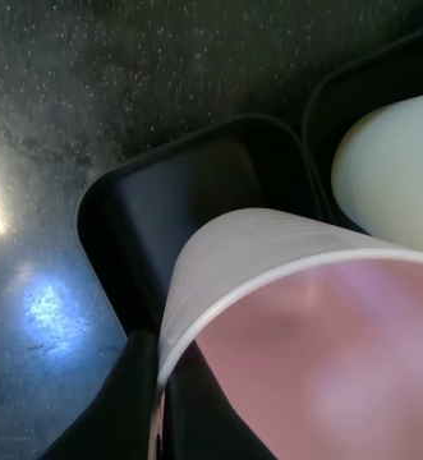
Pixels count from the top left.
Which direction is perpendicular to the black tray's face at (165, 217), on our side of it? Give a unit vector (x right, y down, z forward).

x=0.25, y=0.23, z=-0.94

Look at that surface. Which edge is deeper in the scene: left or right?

The right edge

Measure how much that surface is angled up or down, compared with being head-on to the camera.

Down by 12 deg

